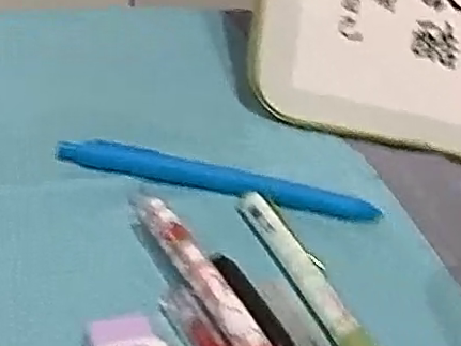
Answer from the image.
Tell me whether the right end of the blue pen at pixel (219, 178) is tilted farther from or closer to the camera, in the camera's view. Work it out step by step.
Ends: right (379, 214); left (56, 147)
Axis, left to right (right, down, forward): [0.97, 0.19, 0.15]
Result: Farther
